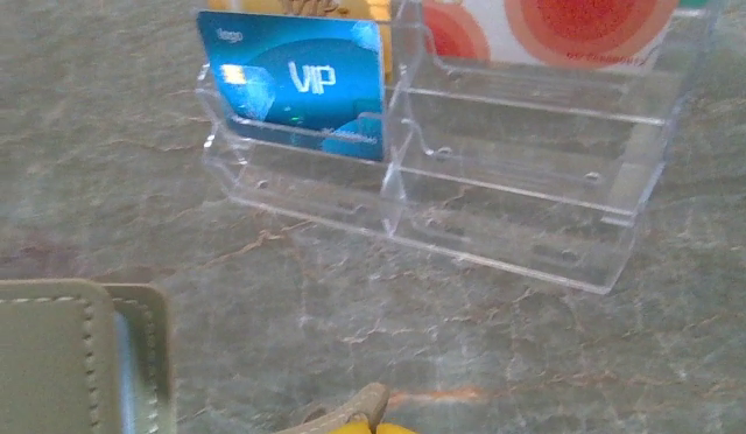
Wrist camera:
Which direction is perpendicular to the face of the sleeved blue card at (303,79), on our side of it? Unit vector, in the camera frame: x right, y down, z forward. x=-0.42, y=0.57, z=-0.70
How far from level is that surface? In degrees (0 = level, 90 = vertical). 62 deg.
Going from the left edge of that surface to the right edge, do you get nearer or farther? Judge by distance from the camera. Nearer.
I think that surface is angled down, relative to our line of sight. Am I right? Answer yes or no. Yes.
